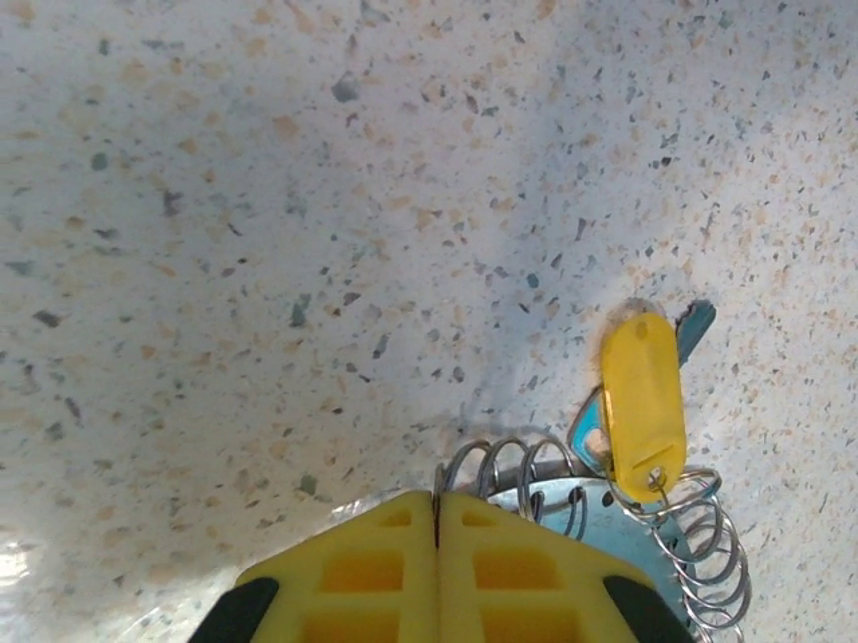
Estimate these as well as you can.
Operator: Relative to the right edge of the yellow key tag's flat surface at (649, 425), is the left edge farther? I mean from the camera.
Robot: Nope
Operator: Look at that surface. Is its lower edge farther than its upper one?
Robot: Yep
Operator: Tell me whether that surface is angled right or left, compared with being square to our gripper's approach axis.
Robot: Right
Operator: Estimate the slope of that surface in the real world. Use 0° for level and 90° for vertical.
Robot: 4°
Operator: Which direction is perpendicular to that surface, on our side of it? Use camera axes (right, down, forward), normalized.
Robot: x=0.40, y=0.15, z=-0.90
